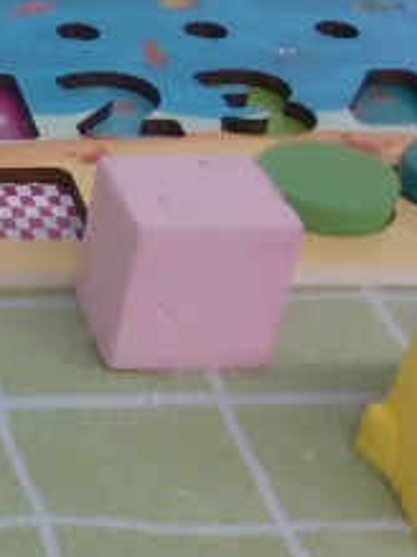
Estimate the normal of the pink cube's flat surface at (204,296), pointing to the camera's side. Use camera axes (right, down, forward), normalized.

x=0.31, y=0.50, z=-0.81

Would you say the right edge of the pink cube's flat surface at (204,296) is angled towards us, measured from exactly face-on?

No

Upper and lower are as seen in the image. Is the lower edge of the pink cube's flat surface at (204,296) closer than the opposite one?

No

